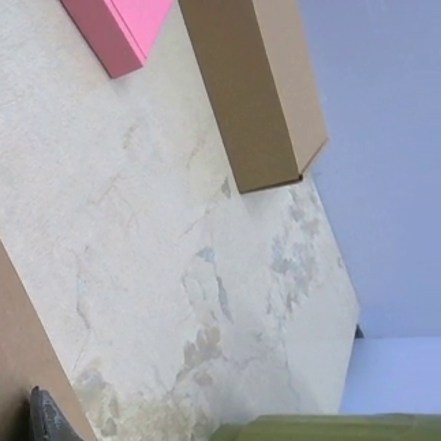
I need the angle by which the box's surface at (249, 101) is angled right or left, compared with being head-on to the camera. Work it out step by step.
Normal (right, down, forward): (-0.33, 0.41, -0.85)
Result: 17 degrees left
